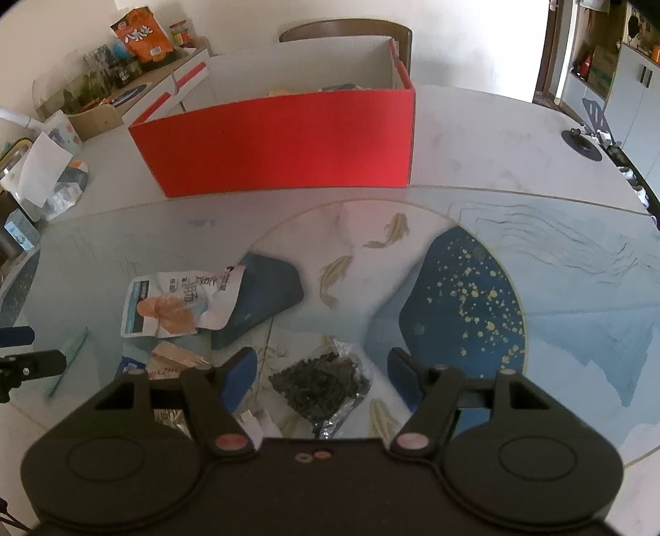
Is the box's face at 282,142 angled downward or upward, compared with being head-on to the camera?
Downward
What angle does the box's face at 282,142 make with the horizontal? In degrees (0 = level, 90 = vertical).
87 degrees
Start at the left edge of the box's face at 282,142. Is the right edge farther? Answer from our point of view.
No
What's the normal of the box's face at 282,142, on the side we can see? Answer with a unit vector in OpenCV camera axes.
(-0.09, 0.85, -0.52)
